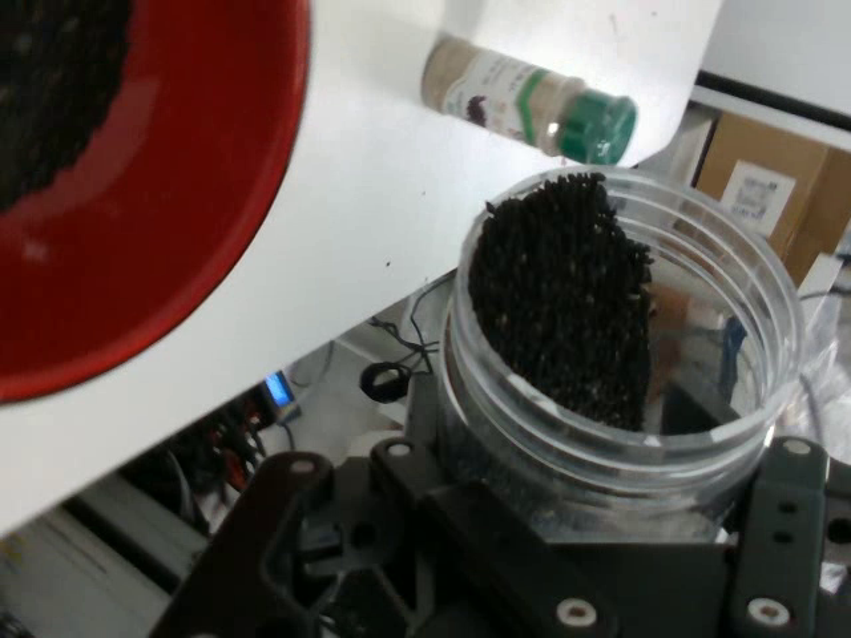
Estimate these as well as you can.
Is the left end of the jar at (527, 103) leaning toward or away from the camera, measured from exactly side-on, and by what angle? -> 24° away.
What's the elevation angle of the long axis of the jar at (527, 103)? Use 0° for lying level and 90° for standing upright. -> 89°.
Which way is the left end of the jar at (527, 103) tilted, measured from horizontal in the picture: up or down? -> Up.
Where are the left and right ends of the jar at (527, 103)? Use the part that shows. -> (426, 66) and (629, 140)
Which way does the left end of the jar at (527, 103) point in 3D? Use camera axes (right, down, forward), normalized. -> (-0.81, -0.42, 0.41)
